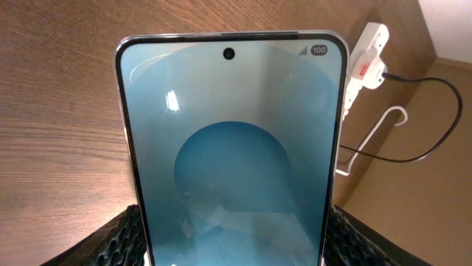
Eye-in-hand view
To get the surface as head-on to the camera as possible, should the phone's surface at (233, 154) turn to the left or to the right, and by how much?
turn it right by 1 deg
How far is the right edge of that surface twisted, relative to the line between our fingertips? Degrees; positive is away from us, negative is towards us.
0
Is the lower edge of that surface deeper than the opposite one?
yes
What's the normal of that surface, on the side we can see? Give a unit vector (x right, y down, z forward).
x=-0.01, y=0.30, z=-0.96
